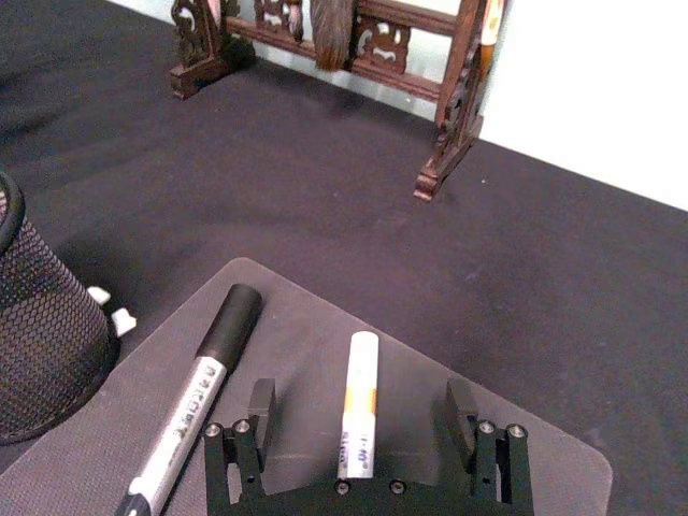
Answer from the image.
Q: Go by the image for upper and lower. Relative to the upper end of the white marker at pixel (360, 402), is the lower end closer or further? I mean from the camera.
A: closer
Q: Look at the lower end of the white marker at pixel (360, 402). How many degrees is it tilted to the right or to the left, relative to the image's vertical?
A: left by 5 deg
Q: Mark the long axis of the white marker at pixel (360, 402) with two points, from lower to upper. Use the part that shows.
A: (353, 480) and (366, 331)
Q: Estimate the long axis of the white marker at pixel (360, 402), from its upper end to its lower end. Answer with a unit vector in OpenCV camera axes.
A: (-0.11, 0.71, -0.70)
